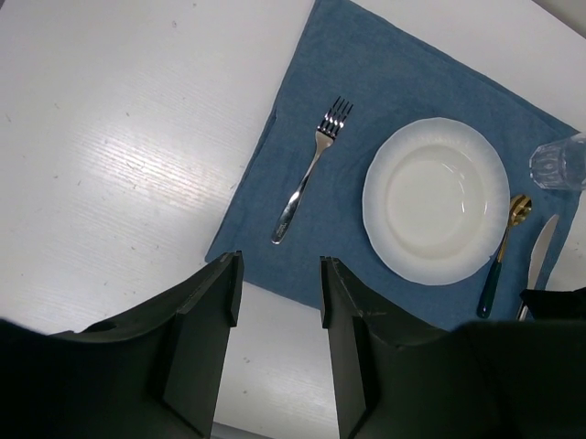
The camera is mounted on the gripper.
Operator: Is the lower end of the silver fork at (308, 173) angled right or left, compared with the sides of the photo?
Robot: left
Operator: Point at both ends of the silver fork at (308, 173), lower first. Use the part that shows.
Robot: (273, 243) and (344, 99)
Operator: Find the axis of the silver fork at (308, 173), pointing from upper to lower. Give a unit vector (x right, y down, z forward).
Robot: x=-0.44, y=0.90, z=-0.06
